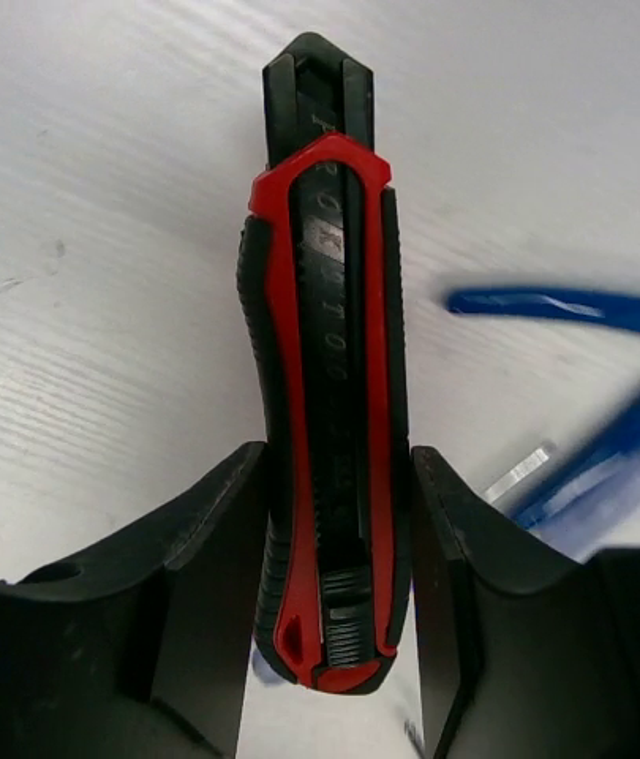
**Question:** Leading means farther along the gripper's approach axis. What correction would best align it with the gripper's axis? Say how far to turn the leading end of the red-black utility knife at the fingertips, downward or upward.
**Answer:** Turn it 57 deg downward.

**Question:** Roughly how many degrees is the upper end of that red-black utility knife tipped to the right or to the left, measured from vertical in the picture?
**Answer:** 3 deg to the left.

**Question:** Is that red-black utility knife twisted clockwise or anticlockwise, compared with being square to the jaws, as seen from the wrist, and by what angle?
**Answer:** 3 deg anticlockwise.

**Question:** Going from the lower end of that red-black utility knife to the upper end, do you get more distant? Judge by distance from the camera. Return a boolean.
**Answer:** False

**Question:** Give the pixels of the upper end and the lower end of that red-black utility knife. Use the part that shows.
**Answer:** (310, 33) and (348, 693)

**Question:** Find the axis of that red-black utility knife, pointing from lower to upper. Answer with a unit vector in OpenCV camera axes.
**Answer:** x=-0.06, y=-0.96, z=-0.28

